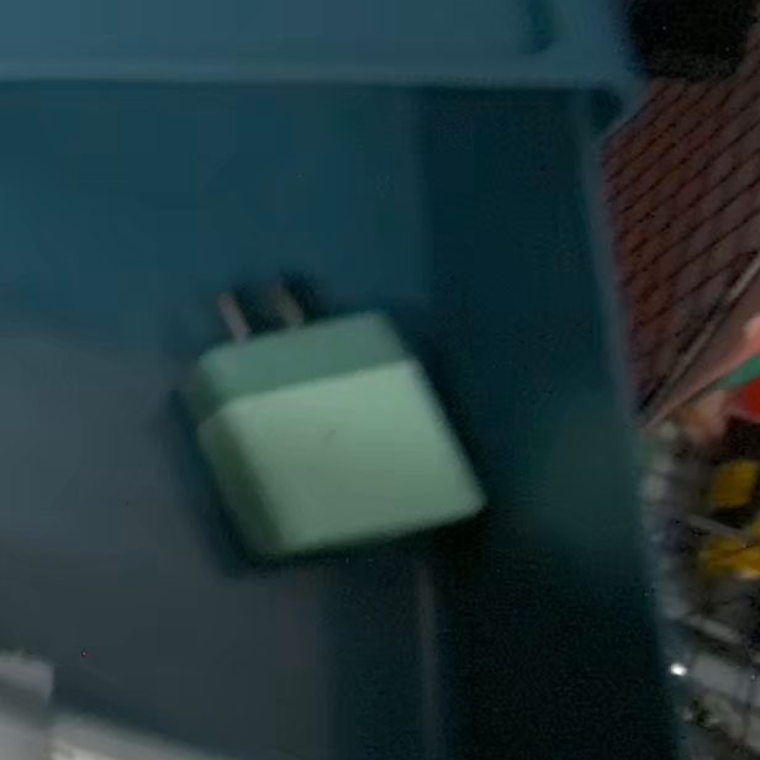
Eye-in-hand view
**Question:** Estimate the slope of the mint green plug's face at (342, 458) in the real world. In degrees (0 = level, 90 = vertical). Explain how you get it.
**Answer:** Normal (right, down, forward): [0.36, -0.09, -0.93]
Up: [0.37, -0.44, -0.82]
Result: 21 degrees

